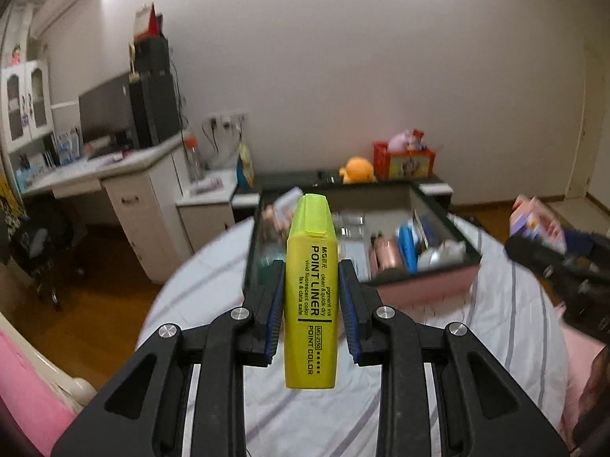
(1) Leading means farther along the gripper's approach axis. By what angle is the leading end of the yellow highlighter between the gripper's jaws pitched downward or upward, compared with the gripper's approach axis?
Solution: 44° up
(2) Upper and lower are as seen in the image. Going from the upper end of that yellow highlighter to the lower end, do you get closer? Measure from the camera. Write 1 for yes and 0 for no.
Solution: 1
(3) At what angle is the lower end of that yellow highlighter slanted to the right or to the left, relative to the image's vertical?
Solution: 0°
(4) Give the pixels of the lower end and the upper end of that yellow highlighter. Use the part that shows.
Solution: (311,389) and (312,193)
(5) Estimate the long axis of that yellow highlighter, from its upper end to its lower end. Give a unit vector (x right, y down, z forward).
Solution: (-0.02, 0.91, -0.42)
